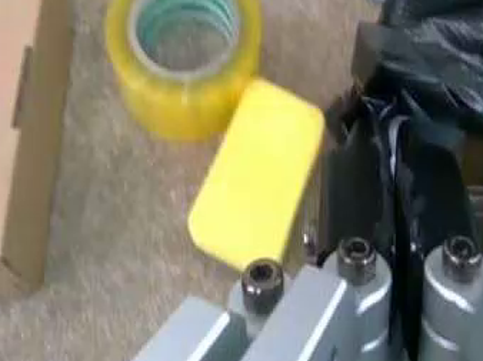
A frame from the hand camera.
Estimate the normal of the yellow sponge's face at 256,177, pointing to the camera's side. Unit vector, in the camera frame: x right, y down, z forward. x=0.03, y=-0.41, z=-0.91
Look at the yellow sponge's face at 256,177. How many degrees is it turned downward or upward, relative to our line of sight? Up by 24 degrees.
